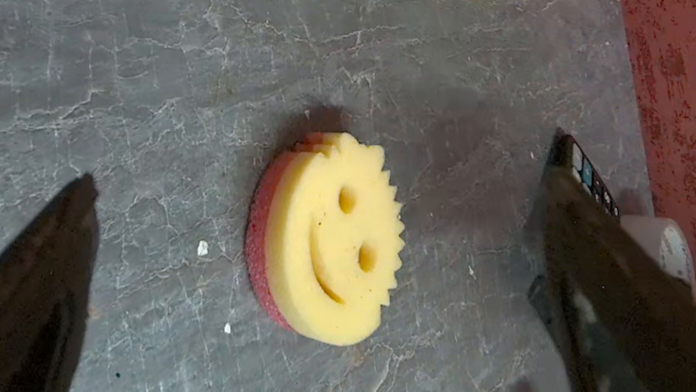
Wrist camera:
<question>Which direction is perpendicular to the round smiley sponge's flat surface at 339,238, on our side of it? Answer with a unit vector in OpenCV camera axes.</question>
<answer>[0.70, 0.05, -0.71]</answer>
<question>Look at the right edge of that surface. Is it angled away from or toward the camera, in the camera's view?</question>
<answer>Away.</answer>
